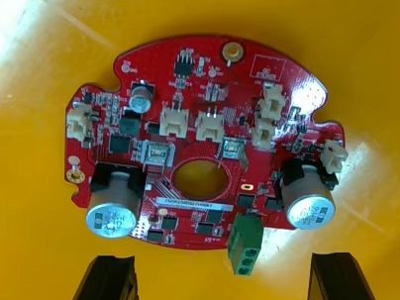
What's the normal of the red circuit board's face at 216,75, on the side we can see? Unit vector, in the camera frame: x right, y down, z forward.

[0.01, 0.62, -0.79]

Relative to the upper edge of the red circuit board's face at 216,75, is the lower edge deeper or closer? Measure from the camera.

Deeper.

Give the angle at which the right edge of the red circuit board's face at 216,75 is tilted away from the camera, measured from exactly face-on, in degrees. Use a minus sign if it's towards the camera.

3

